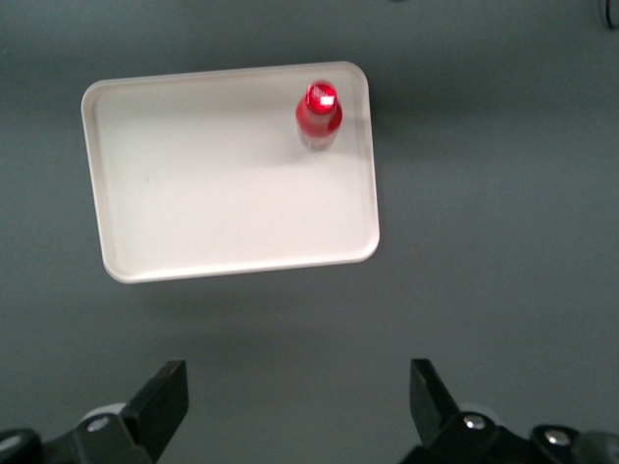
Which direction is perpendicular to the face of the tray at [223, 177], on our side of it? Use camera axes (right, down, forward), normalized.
x=0.03, y=0.08, z=-1.00
